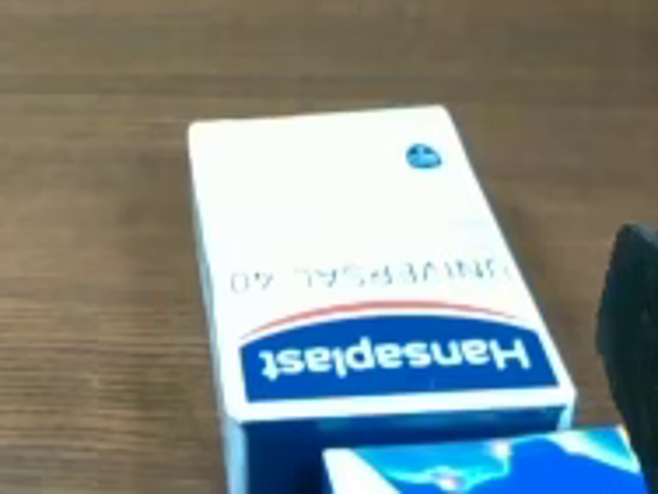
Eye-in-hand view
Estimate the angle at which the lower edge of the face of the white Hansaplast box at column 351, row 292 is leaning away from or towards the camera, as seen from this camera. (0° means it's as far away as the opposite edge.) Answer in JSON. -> {"direction": "towards", "degrees": 43}
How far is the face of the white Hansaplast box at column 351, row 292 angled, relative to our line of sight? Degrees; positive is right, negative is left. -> 4
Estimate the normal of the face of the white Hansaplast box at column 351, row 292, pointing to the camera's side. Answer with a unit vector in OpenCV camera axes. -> [0.04, -0.71, -0.70]
